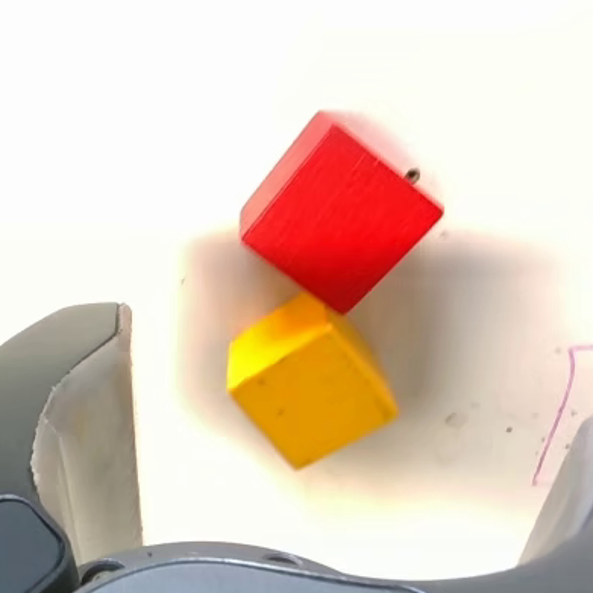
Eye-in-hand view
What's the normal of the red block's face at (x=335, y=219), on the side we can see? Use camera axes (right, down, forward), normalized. (0.07, 0.37, -0.93)
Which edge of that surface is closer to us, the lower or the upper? Upper.
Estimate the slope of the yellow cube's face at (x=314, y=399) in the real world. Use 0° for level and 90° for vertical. 1°.
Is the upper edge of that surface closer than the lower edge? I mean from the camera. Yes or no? Yes.
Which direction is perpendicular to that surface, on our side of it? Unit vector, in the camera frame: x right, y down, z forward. (0.08, 0.34, -0.94)
